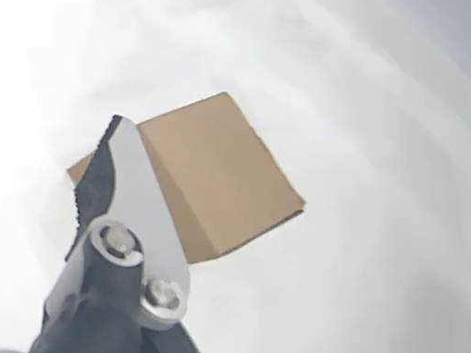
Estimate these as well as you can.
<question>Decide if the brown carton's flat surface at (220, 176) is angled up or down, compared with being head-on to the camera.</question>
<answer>up</answer>
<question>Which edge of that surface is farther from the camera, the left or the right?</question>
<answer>the right edge</answer>
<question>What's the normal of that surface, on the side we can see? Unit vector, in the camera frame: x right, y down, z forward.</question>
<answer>x=0.69, y=-0.35, z=-0.64</answer>
